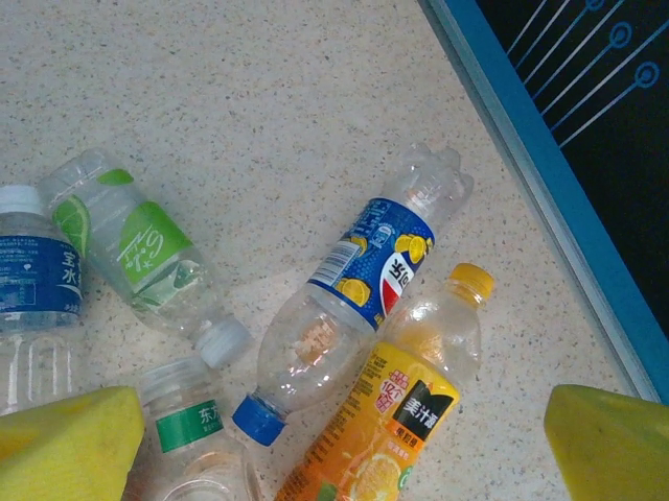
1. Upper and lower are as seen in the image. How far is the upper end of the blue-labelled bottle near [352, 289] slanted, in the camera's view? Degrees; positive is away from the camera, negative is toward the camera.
12
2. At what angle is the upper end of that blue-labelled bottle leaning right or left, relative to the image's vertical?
35° right
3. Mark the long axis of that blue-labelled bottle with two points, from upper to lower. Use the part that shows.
[451, 148] and [249, 435]
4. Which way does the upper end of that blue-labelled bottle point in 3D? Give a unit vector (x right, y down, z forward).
(0.57, -0.79, 0.22)
